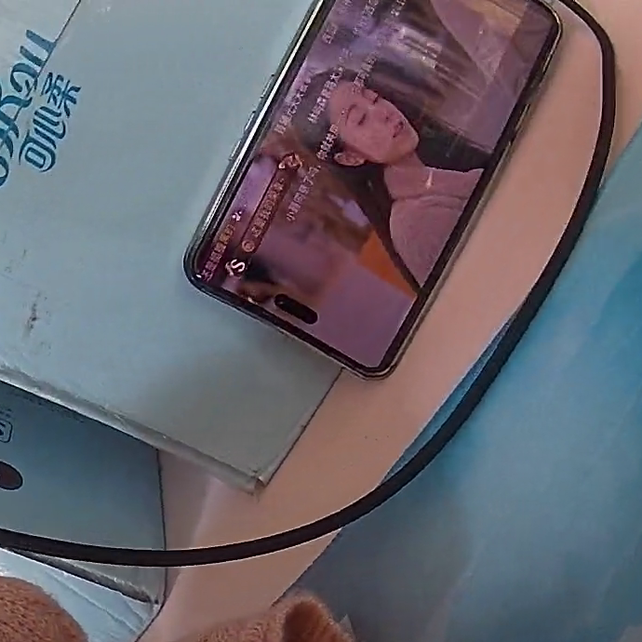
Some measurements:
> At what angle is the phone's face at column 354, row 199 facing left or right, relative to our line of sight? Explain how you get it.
Normal (right, down, forward): (0.16, 0.11, -0.98)
Result: Right by 13 degrees
